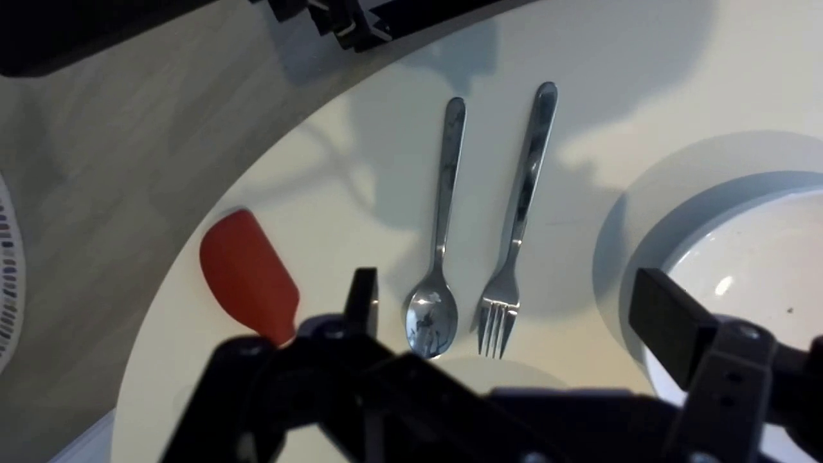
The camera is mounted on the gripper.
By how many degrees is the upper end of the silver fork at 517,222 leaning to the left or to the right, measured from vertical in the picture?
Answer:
right by 13 deg
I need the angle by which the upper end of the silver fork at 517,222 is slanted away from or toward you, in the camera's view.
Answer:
toward by 17 deg
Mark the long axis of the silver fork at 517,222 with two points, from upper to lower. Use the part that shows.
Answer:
550,82 and 486,356
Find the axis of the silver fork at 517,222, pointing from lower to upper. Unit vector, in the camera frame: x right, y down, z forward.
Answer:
x=0.15, y=-0.93, z=-0.32
